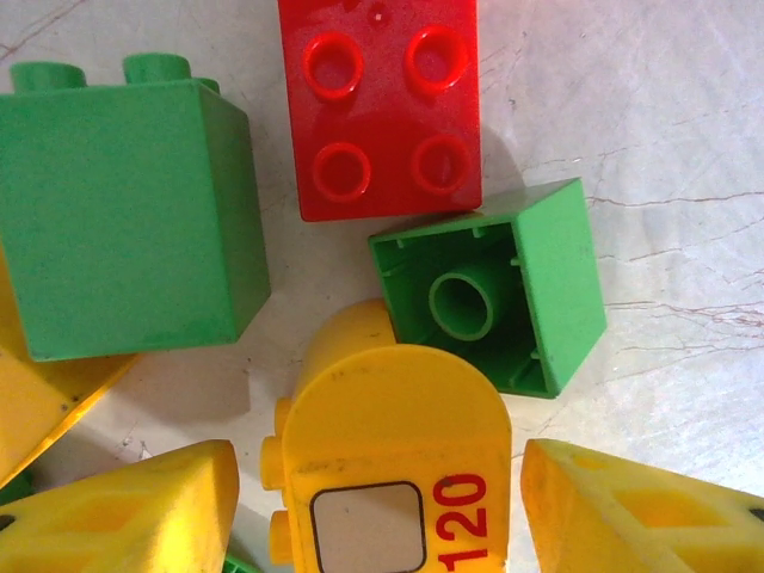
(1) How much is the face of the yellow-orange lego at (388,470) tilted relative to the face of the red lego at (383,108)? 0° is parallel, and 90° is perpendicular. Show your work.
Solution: Normal (right, down, forward): x=0.07, y=0.13, z=-0.99
Other normal: x=0.10, y=0.22, z=-0.97
Result: 6 degrees
